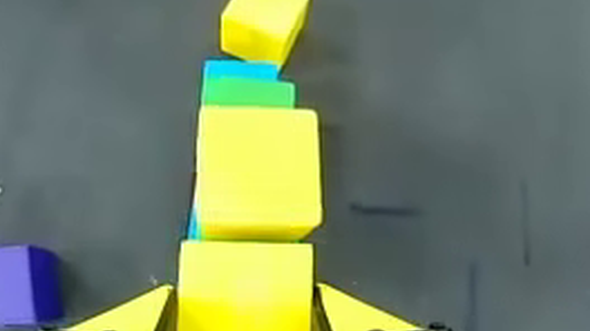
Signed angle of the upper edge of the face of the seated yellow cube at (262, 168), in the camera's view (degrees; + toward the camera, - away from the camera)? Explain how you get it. Normal (right, down, forward): (0.14, -0.27, -0.95)
Result: -15
